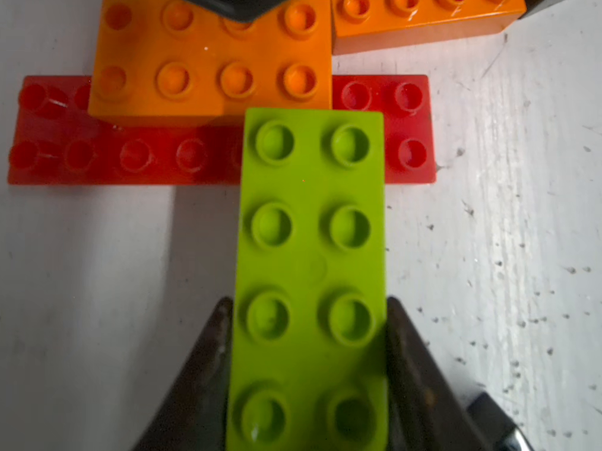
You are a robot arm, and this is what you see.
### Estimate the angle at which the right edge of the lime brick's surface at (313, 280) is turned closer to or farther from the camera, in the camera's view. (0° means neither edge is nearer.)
3 degrees farther.

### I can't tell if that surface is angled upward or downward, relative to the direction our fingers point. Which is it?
Up.

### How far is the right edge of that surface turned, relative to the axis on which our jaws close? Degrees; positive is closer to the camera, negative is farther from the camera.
-2

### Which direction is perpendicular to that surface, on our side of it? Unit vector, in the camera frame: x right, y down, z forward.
x=0.02, y=0.05, z=-1.00

